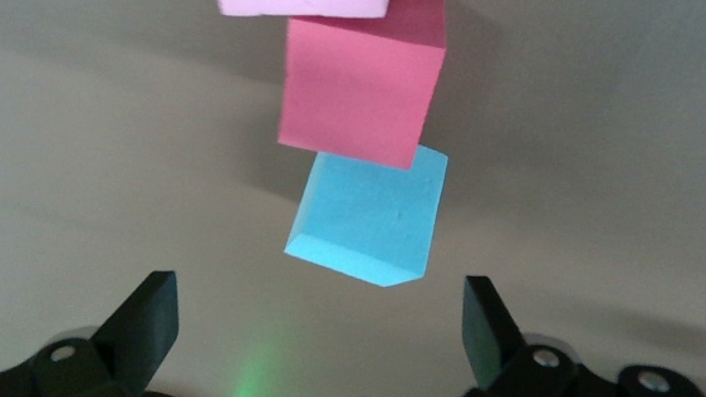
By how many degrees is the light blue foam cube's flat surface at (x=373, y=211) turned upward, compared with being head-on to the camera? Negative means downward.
15
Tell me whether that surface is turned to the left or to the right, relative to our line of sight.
to the right
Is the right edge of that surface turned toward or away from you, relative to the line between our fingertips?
away from me
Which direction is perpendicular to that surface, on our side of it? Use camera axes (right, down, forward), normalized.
x=0.19, y=-0.27, z=-0.94
